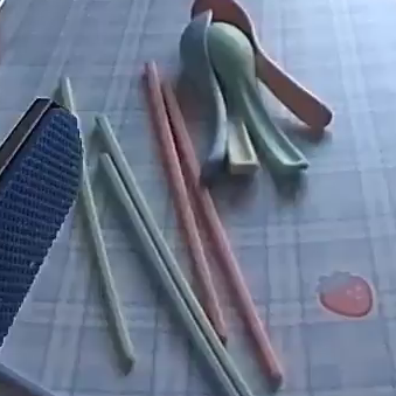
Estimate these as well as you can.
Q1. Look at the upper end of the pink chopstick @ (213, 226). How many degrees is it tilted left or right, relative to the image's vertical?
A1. 21° left

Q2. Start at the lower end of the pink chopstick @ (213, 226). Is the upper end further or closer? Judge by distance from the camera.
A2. further

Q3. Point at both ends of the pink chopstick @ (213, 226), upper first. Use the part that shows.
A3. (155, 63) and (280, 385)

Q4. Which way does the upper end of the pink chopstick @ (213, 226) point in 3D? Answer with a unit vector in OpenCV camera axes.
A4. (-0.24, -0.68, 0.69)

